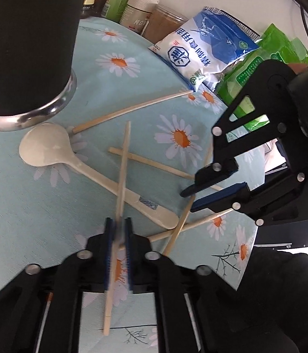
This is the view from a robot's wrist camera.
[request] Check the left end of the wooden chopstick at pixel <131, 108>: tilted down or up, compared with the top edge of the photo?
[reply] Down
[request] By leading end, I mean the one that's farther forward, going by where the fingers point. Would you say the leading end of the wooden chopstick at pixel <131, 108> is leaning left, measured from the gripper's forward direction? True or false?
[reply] False
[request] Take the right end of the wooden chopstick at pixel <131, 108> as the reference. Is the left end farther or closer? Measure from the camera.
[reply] Closer
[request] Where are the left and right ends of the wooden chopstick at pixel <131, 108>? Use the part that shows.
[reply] <72, 132> and <192, 91>
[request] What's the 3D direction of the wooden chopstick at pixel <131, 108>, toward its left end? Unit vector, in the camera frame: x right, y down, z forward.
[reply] x=-0.68, y=0.47, z=-0.56
